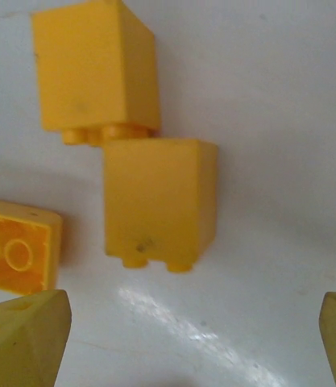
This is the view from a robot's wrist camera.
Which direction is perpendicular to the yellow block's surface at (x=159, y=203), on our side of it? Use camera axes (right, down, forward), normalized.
(-0.31, 0.11, -0.94)
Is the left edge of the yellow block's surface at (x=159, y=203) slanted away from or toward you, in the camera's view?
away
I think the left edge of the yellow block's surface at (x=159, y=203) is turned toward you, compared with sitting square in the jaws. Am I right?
no
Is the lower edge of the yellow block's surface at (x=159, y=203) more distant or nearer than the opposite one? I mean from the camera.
more distant
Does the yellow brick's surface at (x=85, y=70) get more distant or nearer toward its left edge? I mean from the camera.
more distant
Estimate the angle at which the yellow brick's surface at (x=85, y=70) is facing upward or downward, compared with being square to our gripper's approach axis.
20 degrees up
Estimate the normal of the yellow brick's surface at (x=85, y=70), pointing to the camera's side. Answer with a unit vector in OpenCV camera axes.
(-0.31, 0.11, -0.94)
